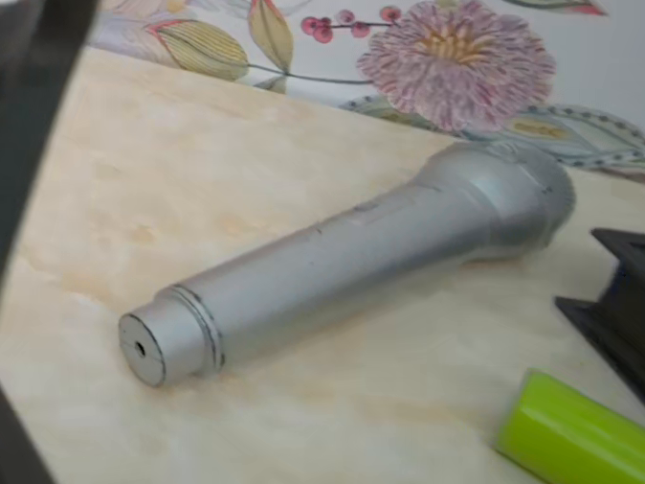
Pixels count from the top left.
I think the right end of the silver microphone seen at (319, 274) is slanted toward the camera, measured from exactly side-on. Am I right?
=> No
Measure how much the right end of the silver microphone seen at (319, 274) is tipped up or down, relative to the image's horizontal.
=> Up by 25 degrees
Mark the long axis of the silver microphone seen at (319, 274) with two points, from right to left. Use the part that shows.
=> (559, 163) and (128, 362)
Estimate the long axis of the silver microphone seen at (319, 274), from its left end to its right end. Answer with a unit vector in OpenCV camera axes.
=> [0.64, -0.36, 0.68]
